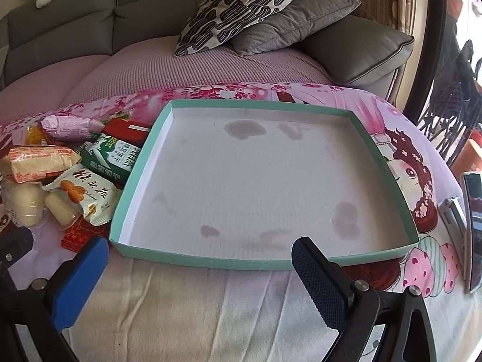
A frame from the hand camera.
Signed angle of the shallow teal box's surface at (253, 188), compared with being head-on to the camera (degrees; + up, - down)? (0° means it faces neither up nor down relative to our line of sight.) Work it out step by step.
Normal (right, down, forward): x=0.06, y=-0.66, z=-0.75
Result: 40
